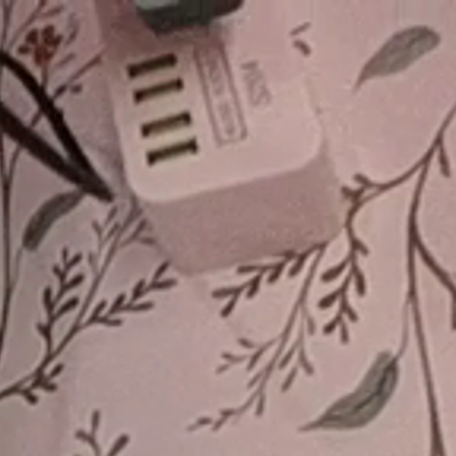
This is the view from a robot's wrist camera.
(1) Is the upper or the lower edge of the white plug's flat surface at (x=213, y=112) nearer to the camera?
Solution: The lower edge.
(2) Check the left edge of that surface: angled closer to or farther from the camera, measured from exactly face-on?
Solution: Farther.
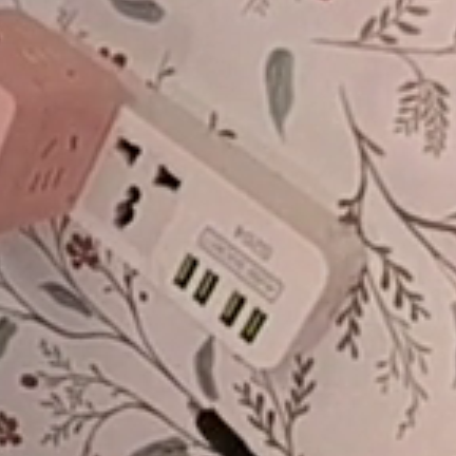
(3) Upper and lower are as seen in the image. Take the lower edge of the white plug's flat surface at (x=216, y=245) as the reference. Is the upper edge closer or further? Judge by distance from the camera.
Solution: Closer.
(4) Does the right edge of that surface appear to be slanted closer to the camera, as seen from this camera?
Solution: Yes.
